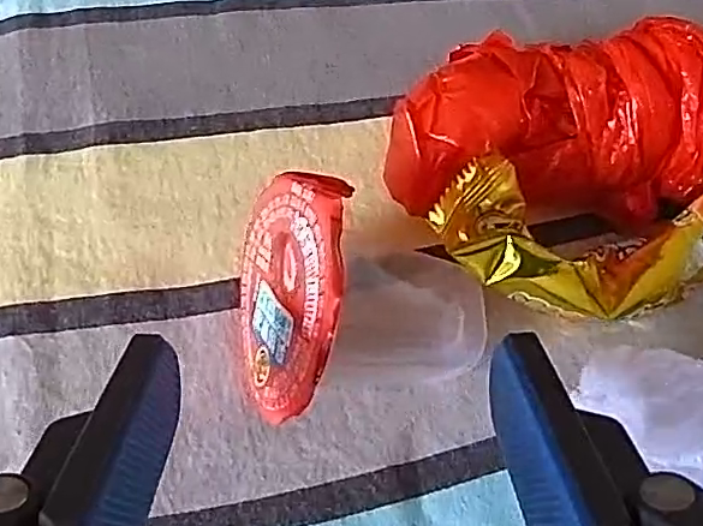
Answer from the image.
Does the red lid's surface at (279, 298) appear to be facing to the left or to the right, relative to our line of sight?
left

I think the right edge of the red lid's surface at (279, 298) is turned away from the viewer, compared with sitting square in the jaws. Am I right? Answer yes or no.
no

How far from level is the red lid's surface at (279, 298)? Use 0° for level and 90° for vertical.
72°

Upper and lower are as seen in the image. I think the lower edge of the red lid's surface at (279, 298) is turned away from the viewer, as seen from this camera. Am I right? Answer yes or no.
no

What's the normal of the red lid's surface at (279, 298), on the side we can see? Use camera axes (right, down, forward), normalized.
(-0.87, -0.10, -0.49)

